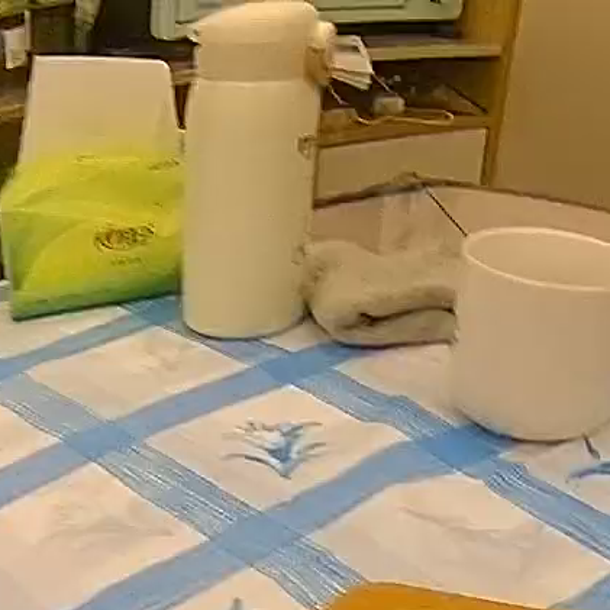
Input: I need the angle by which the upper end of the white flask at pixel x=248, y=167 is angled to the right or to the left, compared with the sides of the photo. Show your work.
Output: Ends: upper x=263, y=0; lower x=241, y=337
Result: to the right by 4°
